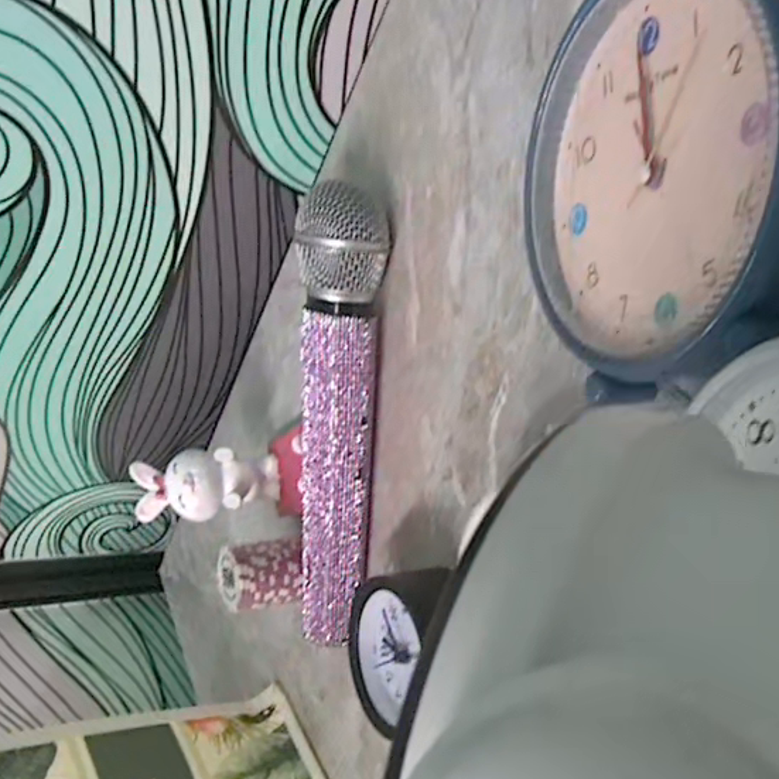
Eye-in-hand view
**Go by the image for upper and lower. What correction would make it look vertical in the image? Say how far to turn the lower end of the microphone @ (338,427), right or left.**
Turn it right by 1 deg.

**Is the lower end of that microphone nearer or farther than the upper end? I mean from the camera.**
Farther.

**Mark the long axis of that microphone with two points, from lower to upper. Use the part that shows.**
(332,644) and (344,182)

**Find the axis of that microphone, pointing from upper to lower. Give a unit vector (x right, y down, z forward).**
[-0.06, 0.98, 0.21]

